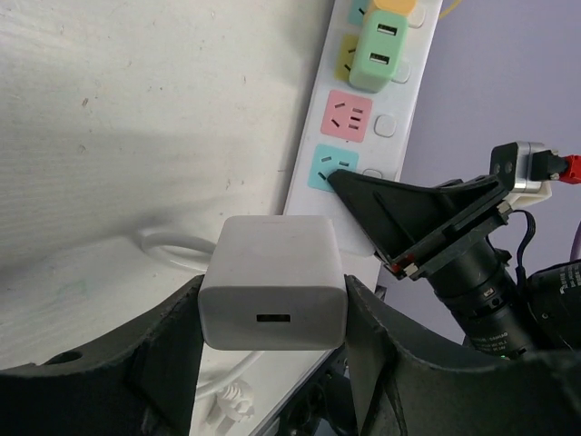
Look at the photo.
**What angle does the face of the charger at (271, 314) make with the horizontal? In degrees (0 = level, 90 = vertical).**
58°.

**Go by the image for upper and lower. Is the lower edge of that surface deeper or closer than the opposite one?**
Deeper.

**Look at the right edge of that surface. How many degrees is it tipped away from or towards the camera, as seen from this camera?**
4° towards.

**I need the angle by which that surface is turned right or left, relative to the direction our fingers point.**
1° left.

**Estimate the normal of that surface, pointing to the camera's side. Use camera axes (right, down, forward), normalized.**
[-0.01, 0.40, -0.92]

